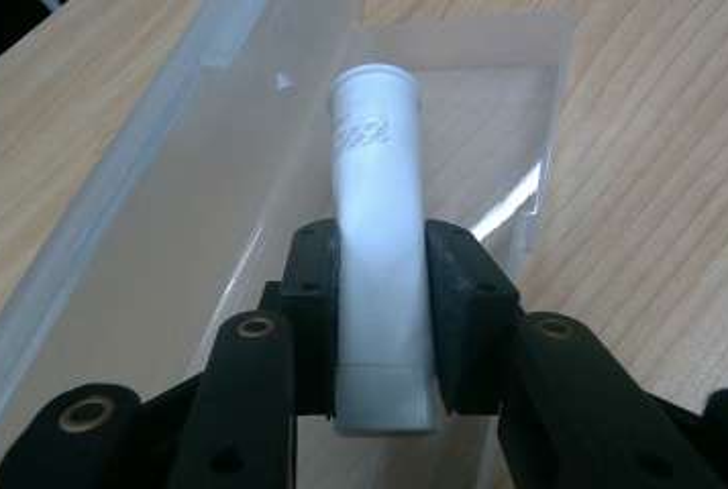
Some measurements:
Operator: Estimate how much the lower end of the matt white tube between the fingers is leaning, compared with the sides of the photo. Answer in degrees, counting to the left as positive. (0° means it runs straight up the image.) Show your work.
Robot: Ends: lower column 388, row 434; upper column 371, row 63
Result: -3
